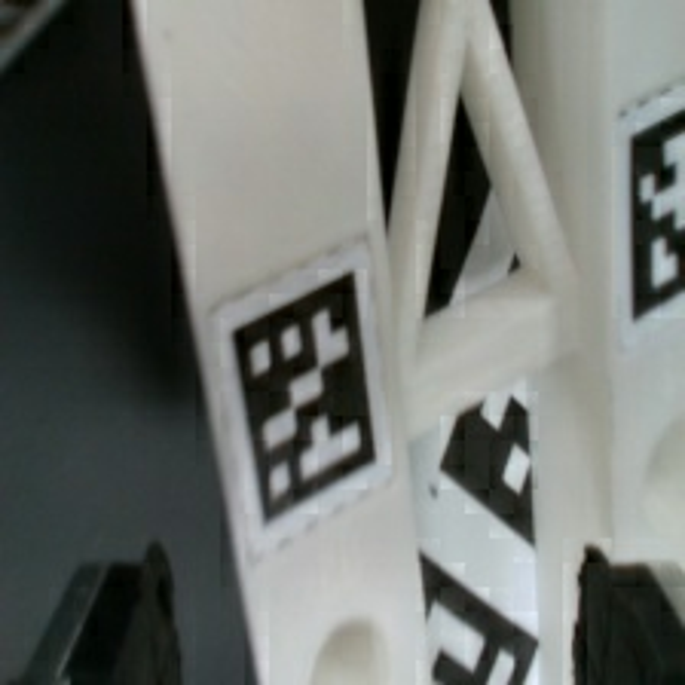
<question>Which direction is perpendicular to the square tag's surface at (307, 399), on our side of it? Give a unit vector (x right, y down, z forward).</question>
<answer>[0.23, 0.31, -0.92]</answer>
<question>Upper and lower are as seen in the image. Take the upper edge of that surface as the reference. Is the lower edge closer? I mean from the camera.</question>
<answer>No</answer>
